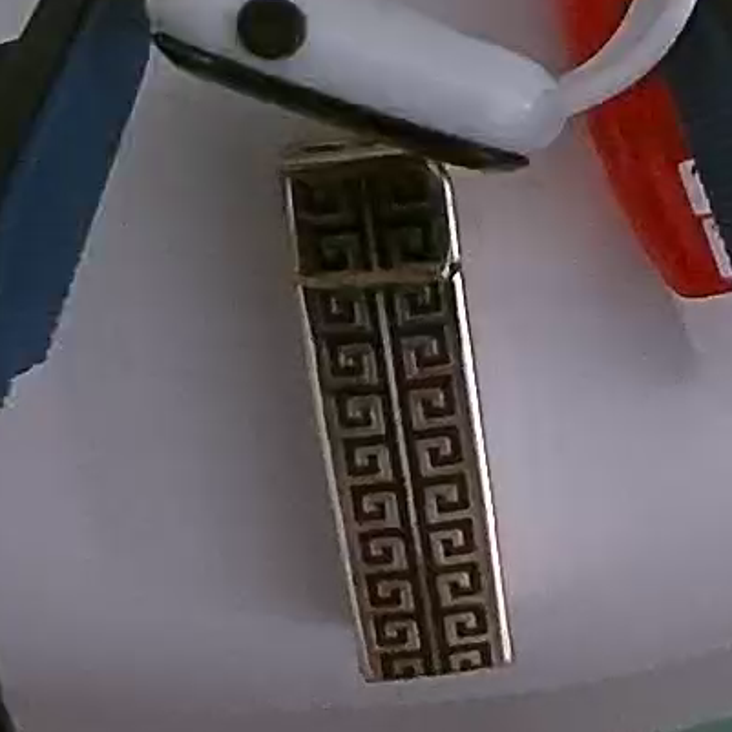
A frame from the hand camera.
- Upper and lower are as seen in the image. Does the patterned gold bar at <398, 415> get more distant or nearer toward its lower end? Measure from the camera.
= More distant
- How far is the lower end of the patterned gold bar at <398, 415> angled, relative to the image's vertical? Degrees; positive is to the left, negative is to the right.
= -8
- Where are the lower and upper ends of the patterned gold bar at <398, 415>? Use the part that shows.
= <439, 679> and <361, 144>
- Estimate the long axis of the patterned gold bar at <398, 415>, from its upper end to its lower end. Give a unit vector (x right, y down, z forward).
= [0.12, 0.92, 0.37]
